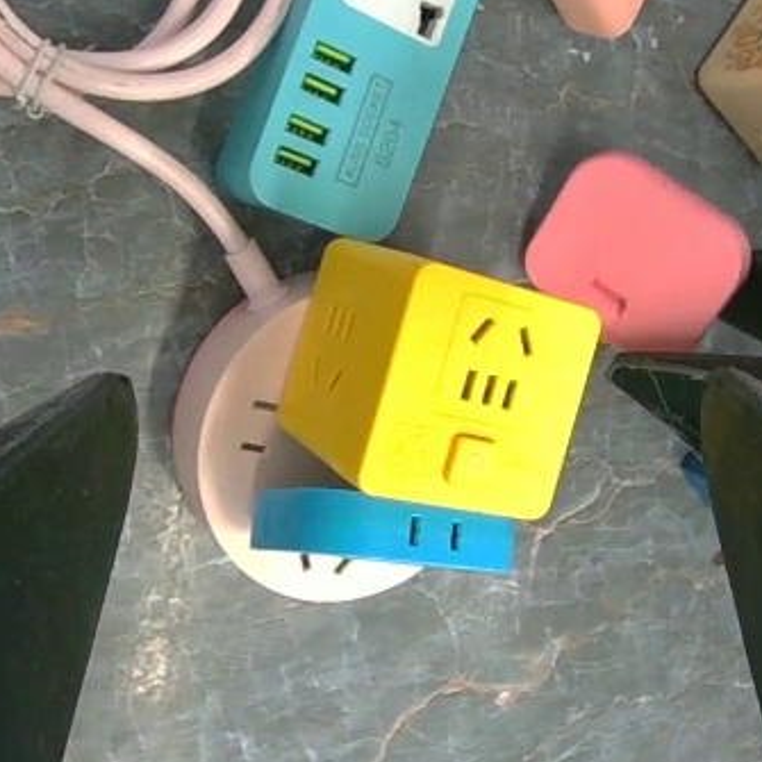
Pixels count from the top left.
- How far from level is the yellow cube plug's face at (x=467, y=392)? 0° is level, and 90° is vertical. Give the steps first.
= Normal (right, down, forward): (0.43, 0.21, -0.88)
Up: (0.42, 0.24, -0.87)
Result: 2 degrees.
